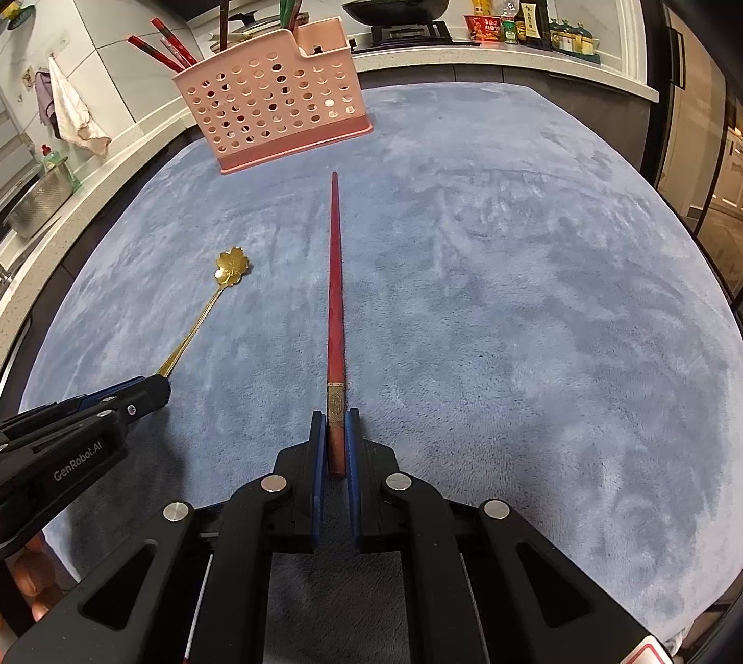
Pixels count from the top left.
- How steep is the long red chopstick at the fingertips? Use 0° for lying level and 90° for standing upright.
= 1 degree
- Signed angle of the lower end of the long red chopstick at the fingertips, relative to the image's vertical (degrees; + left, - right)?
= 0
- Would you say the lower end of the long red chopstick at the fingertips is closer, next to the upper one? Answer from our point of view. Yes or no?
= yes
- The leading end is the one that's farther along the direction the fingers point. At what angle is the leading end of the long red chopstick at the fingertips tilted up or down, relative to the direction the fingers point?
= up by 41 degrees
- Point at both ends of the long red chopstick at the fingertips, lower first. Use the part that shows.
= (336, 476) and (335, 172)
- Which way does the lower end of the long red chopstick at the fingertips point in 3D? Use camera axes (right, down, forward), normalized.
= [0.07, 0.81, -0.59]
